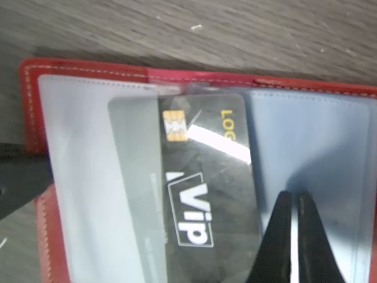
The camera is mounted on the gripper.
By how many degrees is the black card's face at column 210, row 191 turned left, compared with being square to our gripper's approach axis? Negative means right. 8
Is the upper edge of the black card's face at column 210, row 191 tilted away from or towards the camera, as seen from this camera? Towards the camera.
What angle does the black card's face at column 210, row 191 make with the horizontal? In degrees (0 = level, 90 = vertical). 5°.
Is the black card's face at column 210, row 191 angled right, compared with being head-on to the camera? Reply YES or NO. NO
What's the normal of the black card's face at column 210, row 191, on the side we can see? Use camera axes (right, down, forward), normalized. (-0.49, 0.37, -0.79)
